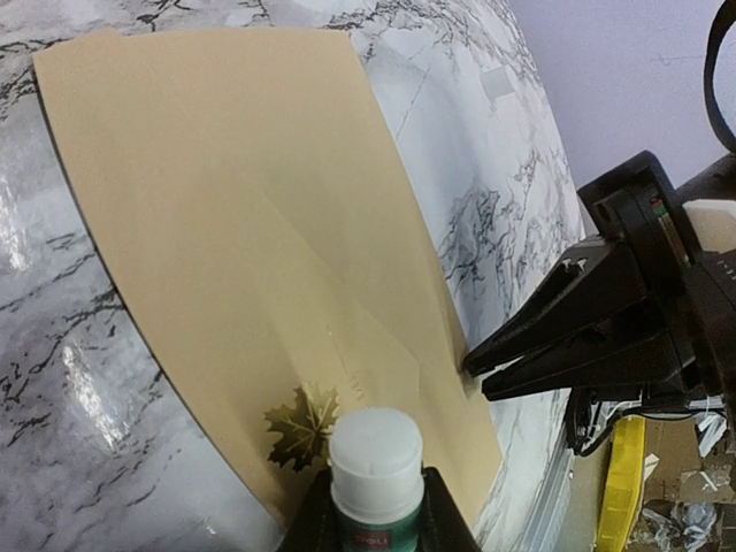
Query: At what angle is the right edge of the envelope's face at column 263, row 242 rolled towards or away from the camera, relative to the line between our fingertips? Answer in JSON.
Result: {"direction": "away", "degrees": 50}
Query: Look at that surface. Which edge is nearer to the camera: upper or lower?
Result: Lower
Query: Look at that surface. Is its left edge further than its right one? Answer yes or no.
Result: No
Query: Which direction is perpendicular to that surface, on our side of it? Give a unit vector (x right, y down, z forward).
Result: (0.74, -0.12, -0.66)
